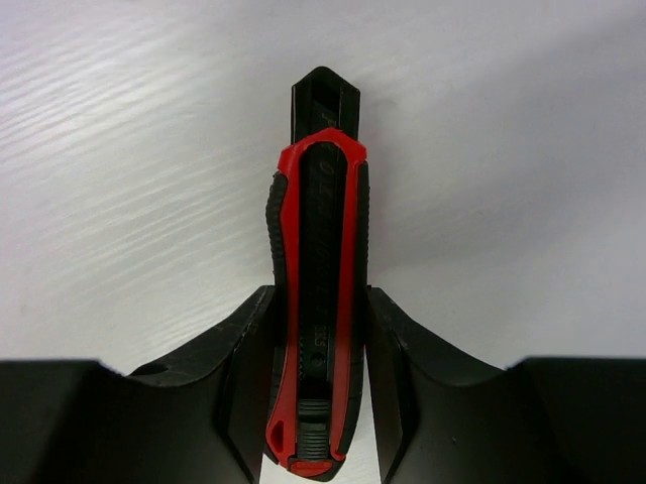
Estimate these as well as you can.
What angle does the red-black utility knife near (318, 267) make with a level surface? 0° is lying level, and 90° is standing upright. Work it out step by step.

Ends: upper (322, 67); lower (313, 480)
Axis, lower to upper (right, down, forward): [0.03, -0.97, -0.26]
Up: [0.03, 0.33, -0.94]
Result: 4°

